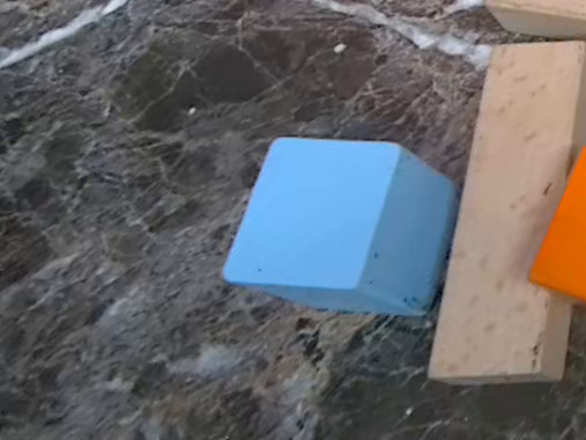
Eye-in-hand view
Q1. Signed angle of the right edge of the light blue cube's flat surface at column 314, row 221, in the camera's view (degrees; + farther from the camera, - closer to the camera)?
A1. -35

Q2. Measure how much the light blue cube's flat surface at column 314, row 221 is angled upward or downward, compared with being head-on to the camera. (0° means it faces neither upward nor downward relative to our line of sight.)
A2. upward by 20 degrees

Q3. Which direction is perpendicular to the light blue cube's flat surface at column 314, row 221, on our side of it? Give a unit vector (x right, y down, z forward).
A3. (-0.56, -0.29, -0.78)

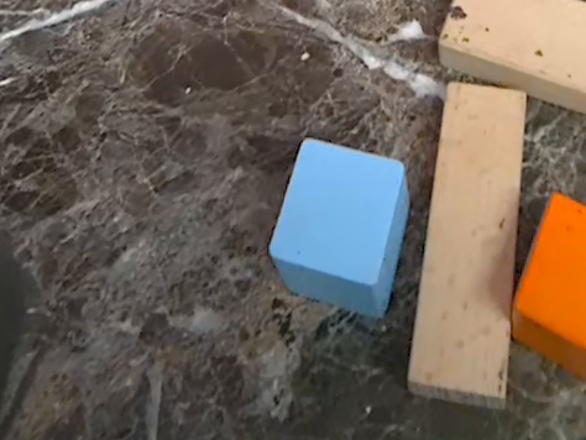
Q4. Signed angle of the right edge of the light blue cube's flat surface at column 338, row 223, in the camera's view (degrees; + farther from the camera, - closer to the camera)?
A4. -8

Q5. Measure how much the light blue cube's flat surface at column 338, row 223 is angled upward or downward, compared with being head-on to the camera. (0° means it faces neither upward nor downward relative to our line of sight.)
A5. upward by 17 degrees

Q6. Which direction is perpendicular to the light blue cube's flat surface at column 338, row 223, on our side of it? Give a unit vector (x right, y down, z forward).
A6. (-0.18, -0.29, -0.94)

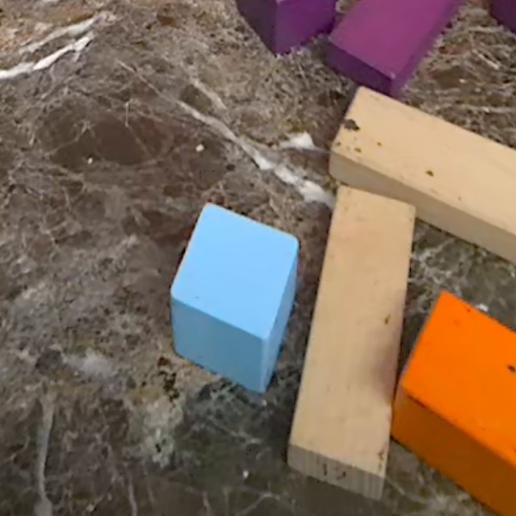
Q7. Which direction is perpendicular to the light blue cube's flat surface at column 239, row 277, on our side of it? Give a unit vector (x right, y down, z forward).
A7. (0.02, -0.48, -0.87)

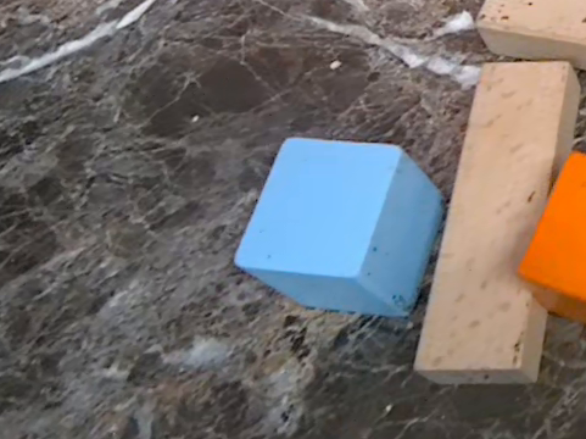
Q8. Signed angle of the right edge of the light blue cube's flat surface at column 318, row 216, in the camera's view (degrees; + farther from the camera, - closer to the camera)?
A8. -29

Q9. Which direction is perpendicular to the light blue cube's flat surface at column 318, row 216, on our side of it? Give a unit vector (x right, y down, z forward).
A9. (-0.47, -0.36, -0.80)

